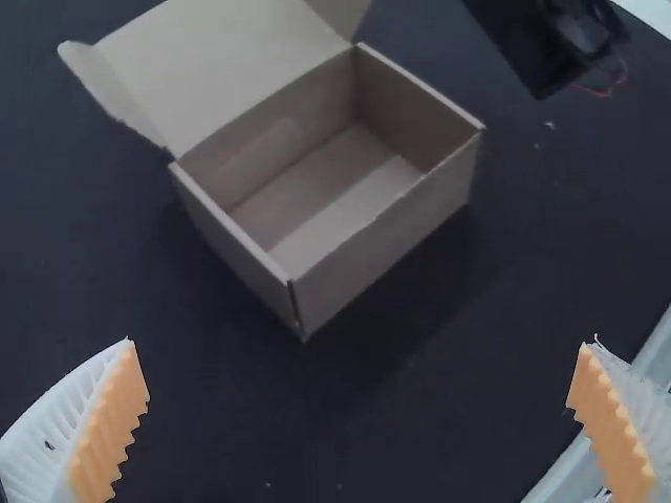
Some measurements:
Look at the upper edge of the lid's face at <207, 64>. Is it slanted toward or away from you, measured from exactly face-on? away from me
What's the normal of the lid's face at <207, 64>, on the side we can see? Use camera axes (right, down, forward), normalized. [0.15, -0.24, -0.96]
